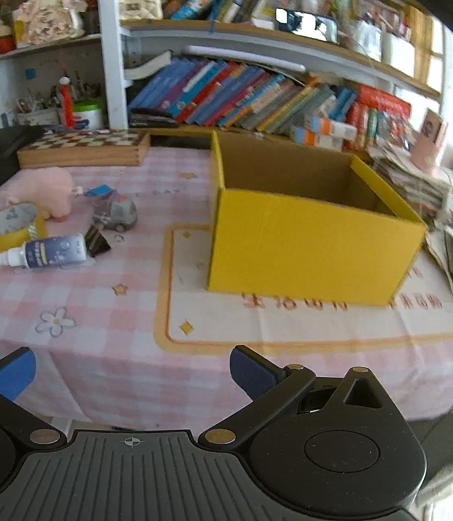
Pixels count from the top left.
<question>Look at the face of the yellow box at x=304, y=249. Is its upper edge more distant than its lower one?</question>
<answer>no</answer>
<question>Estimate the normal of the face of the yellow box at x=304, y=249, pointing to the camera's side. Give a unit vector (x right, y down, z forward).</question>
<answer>[0.03, 0.63, -0.78]</answer>
